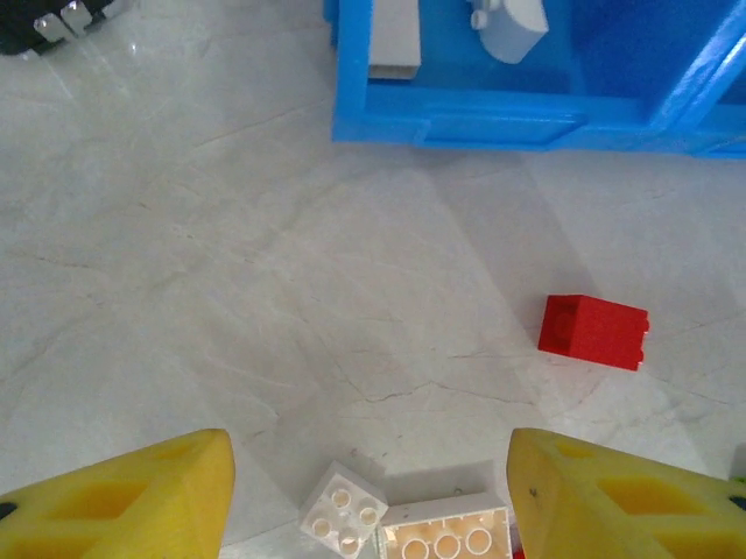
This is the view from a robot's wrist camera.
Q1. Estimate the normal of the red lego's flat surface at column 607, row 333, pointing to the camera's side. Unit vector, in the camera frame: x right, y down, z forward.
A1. (0.13, -0.03, -0.99)

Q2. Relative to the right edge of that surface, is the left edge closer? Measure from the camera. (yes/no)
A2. Yes.

